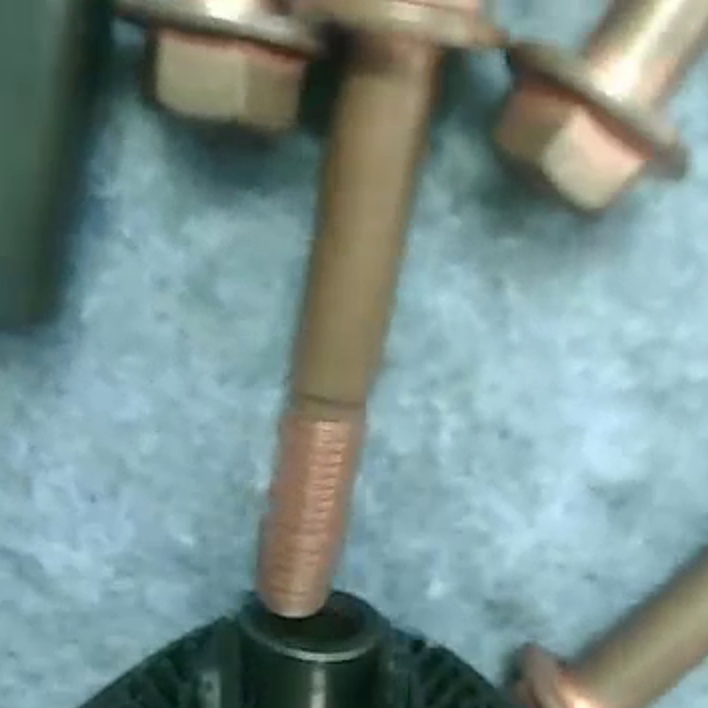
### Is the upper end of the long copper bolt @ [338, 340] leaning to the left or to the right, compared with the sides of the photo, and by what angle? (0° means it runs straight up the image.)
right by 10°

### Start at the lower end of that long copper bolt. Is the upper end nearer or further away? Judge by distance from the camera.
nearer

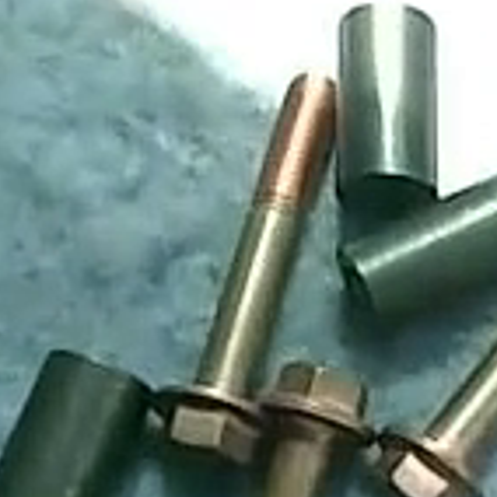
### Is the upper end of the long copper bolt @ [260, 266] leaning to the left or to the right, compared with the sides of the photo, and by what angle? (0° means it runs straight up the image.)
right by 17°

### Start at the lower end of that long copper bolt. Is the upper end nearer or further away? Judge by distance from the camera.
further away

